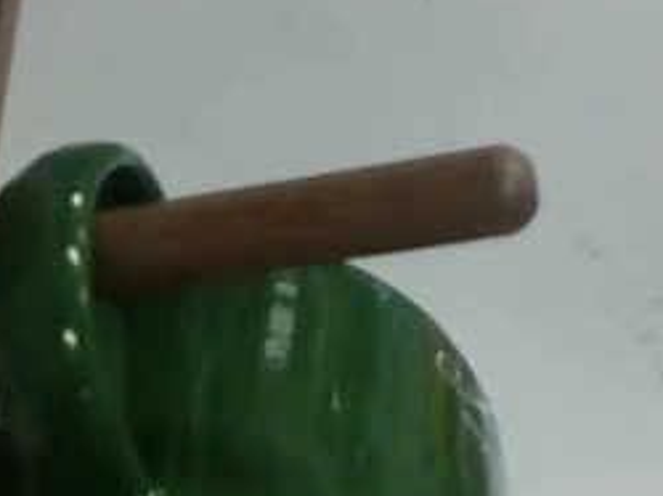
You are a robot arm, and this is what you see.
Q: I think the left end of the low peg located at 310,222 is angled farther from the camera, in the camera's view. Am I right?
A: yep
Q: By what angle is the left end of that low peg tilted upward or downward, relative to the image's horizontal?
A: 9° down
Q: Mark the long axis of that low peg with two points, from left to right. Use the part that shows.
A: 93,255 and 537,188
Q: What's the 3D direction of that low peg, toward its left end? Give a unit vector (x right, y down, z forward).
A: (-0.94, 0.13, 0.31)
